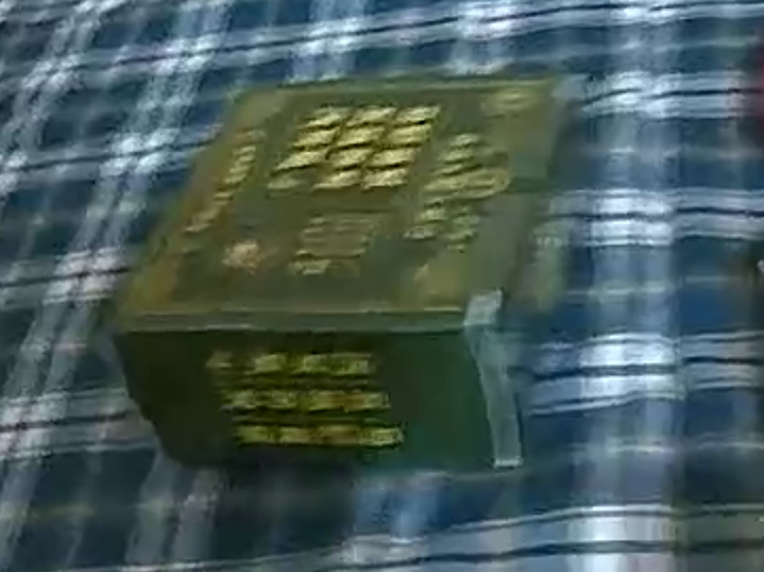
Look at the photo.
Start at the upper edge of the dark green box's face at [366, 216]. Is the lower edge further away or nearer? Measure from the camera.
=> Nearer.
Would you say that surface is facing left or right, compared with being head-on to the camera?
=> Left.
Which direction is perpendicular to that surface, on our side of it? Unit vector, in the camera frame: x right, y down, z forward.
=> (-0.23, -0.74, -0.63)
